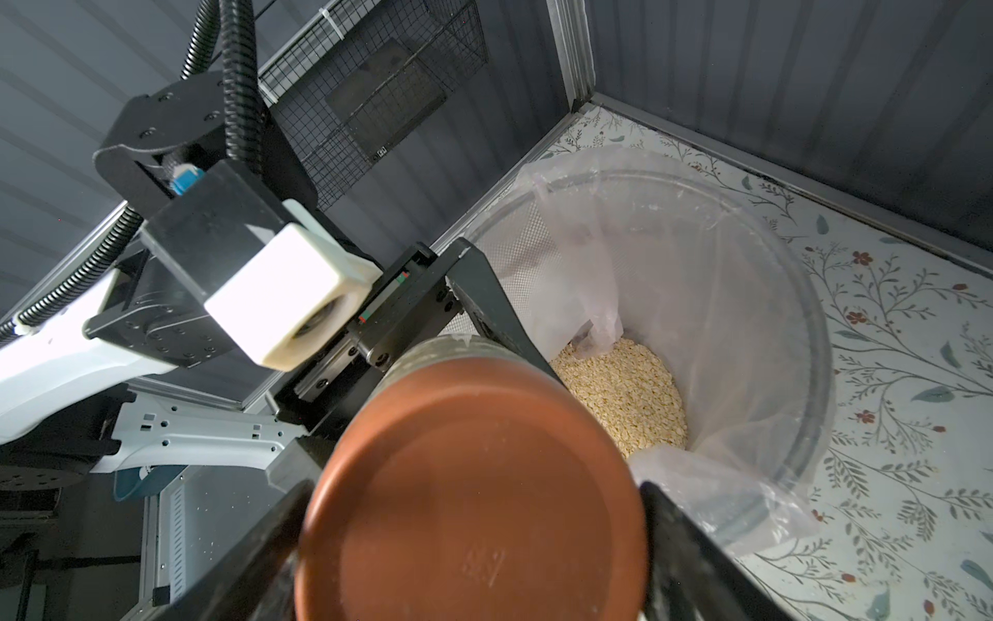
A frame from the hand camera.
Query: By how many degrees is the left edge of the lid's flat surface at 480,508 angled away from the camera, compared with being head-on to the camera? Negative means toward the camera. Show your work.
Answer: Normal (right, down, forward): [0.11, 0.04, -0.99]
Result: -4
